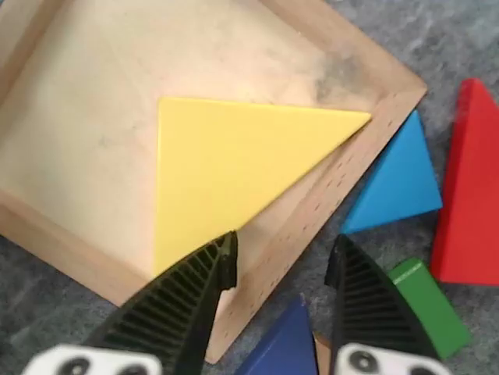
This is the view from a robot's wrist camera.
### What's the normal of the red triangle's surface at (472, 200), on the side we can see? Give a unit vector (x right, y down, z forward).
(-0.02, 0.16, -0.99)

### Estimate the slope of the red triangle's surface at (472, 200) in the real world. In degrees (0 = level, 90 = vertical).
1°

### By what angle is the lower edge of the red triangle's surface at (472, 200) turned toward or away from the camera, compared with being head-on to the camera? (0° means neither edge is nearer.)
13° away from the camera

